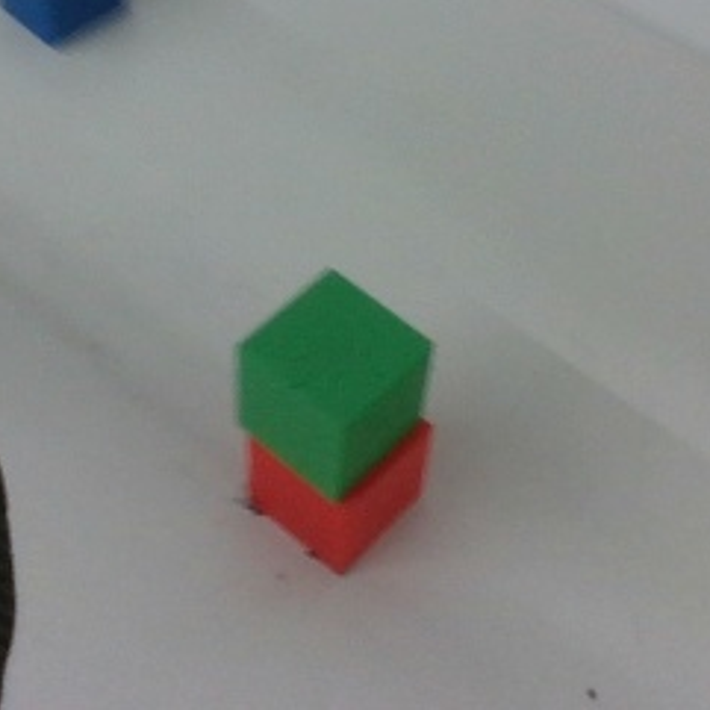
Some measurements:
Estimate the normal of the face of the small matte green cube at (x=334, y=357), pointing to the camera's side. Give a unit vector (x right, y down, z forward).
[0.06, -0.53, -0.84]
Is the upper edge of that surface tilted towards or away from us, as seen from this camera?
away
